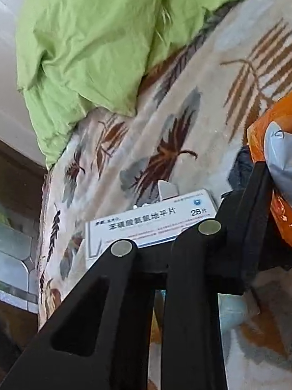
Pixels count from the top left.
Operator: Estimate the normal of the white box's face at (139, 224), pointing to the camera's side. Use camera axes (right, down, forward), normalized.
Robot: [-0.30, -0.77, -0.57]
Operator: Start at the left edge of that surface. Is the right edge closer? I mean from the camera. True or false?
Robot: True
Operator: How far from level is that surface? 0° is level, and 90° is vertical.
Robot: 43°
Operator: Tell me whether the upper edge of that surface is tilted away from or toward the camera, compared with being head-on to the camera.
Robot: Away from the camera
